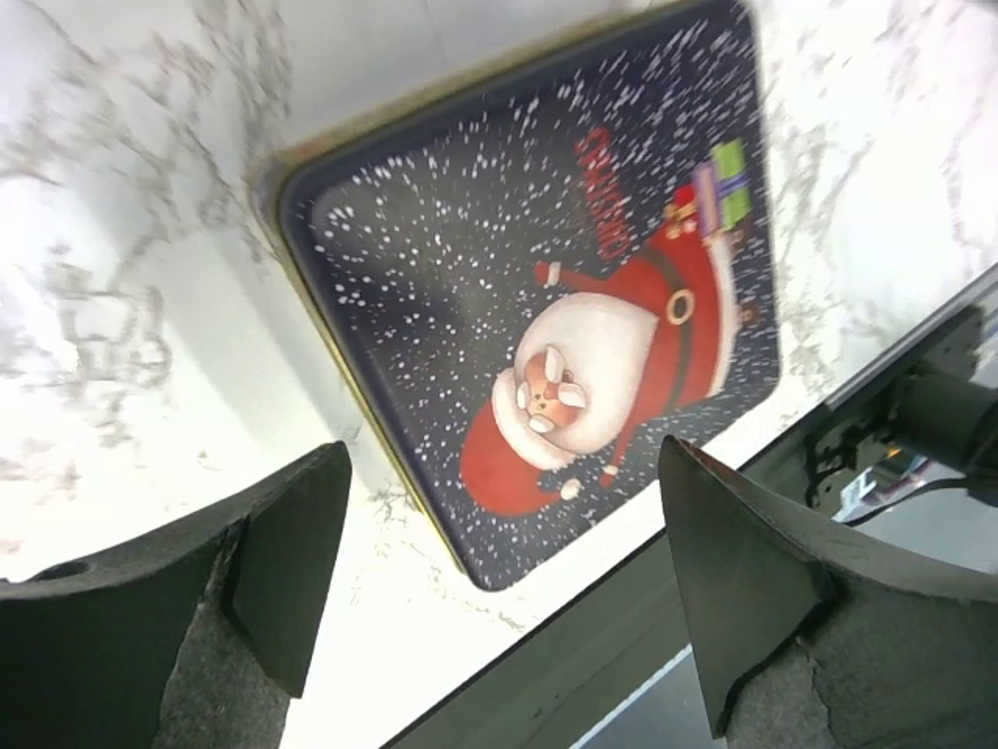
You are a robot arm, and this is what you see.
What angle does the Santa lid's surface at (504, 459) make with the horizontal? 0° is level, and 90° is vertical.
1°
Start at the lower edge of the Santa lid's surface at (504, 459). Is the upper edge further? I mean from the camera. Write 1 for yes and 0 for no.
0
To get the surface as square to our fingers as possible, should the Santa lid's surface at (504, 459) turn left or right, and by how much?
Turn it left by 31°
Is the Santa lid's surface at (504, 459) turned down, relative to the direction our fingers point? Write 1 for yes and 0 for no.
0
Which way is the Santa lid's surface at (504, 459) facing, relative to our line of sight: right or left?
Right
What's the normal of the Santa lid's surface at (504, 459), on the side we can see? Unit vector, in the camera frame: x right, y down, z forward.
(0.47, 0.35, -0.81)
